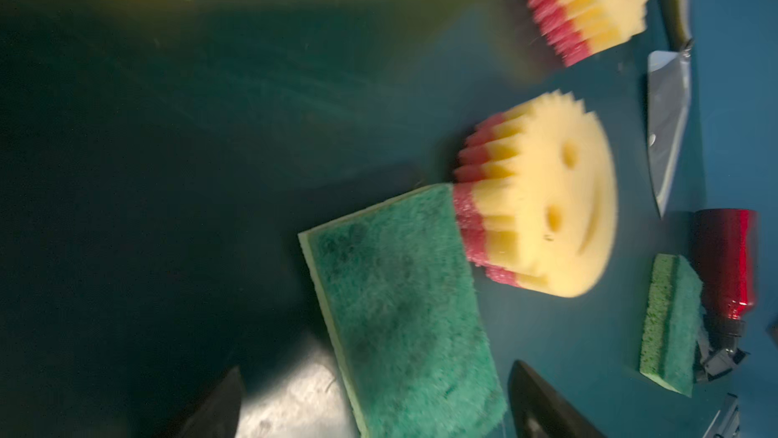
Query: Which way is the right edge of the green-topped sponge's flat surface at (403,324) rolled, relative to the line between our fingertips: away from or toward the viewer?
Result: Away from the viewer
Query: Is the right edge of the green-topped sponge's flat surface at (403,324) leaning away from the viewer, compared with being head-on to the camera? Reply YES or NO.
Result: YES
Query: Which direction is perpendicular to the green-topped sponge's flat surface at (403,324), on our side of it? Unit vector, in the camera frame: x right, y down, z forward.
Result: (0.51, -0.01, -0.86)
